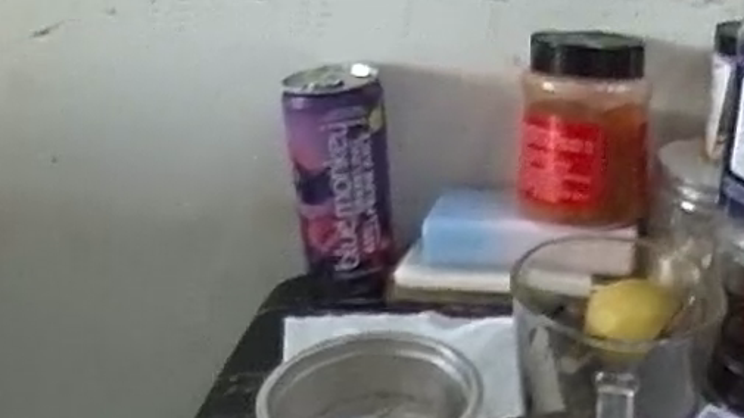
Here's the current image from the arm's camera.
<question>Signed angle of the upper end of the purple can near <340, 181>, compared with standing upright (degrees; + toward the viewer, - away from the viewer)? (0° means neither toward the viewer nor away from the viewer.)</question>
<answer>-2</answer>
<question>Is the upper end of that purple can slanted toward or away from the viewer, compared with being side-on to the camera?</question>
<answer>toward</answer>
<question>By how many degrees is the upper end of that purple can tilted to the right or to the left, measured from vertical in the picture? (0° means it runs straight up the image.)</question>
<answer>left by 9 deg</answer>
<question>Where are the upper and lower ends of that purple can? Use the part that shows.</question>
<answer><322, 66> and <358, 298></answer>
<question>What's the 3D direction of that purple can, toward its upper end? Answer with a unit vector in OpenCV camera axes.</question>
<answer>[-0.12, -0.91, -0.41]</answer>
